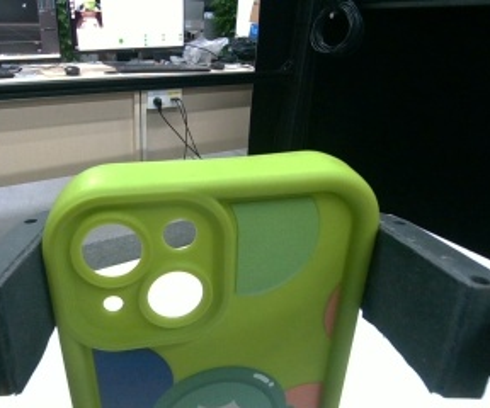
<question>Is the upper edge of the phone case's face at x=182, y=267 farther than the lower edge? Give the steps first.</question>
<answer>Normal (right, down, forward): (0.28, 0.33, -0.90)
Result: No</answer>
